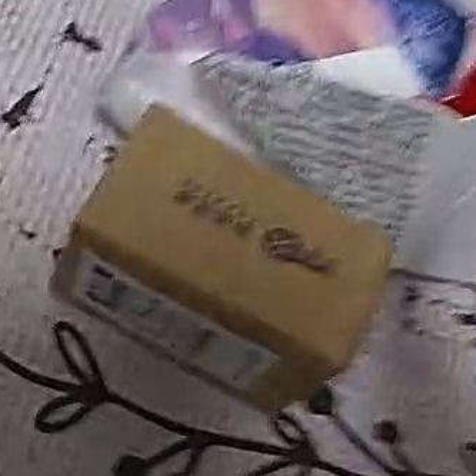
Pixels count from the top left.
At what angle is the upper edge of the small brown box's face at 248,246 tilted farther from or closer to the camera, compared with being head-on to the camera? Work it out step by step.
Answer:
Normal (right, down, forward): [0.25, -0.41, -0.88]
Result: Farther by 25 degrees.
